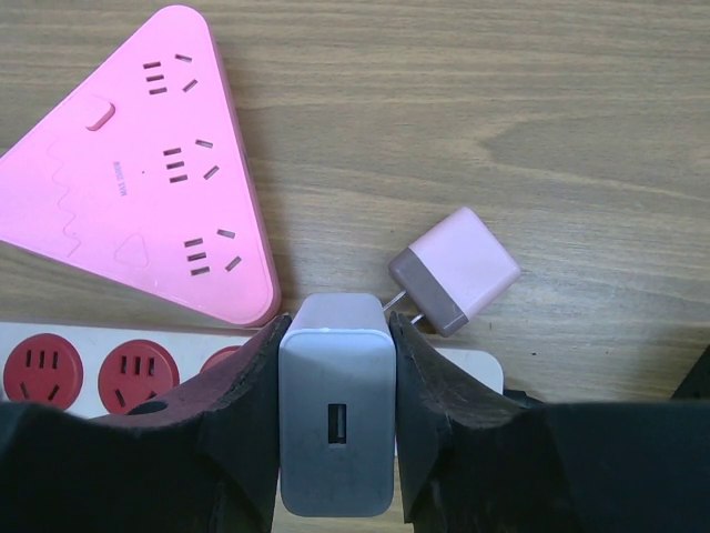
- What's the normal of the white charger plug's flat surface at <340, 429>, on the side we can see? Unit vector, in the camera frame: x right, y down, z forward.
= [-0.04, -0.07, -1.00]
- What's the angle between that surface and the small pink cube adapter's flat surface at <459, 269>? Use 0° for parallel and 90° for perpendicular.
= 2°
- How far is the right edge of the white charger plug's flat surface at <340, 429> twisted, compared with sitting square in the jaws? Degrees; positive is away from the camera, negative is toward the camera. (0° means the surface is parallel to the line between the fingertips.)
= -1
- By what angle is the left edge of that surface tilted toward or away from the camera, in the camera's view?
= 4° away from the camera
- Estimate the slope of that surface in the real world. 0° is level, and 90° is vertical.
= 2°
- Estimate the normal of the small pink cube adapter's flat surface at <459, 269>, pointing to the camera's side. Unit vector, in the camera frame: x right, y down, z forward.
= [-0.03, -0.10, -0.99]
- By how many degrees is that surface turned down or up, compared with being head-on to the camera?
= 6° up
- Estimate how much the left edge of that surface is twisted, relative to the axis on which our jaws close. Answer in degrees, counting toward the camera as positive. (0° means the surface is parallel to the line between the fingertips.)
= -1
